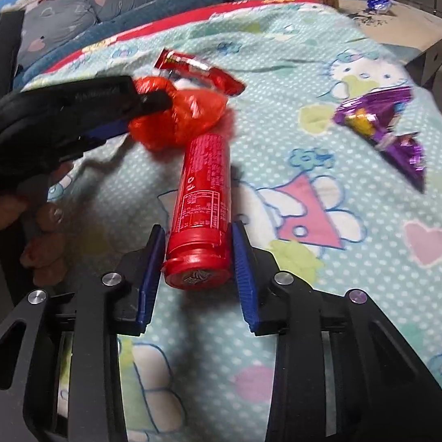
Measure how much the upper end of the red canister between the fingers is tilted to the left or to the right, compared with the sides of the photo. to the right by 4 deg
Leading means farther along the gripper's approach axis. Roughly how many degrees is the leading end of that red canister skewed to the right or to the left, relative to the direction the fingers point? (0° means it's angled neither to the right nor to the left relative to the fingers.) to the right by 5 deg
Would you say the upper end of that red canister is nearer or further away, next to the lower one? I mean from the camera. further away
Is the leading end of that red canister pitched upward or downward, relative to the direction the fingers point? upward
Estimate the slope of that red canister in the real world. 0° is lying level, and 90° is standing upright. 8 deg
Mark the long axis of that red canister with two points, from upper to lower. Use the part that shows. (206, 131) and (195, 290)
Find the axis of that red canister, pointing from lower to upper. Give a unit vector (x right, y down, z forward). [0.00, -0.78, 0.62]
